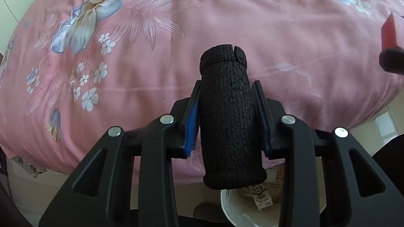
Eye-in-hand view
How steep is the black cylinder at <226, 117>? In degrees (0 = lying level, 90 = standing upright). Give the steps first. Ends: lower <233, 188>; upper <220, 45>
Axis, upper to lower (right, down, forward): x=0.01, y=0.94, z=-0.33
Up: x=-0.22, y=-0.27, z=-0.94
Result: 3 degrees
